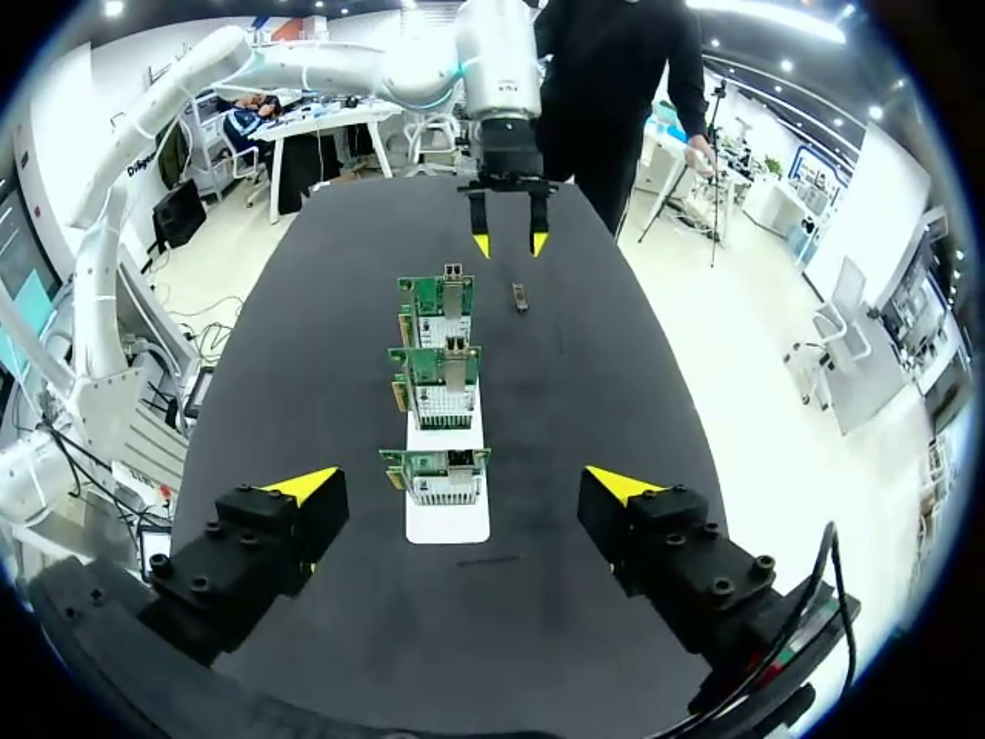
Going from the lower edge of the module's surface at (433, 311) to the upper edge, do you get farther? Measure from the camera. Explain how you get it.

Normal (right, down, forward): (0.03, 0.80, -0.60)
Result: nope

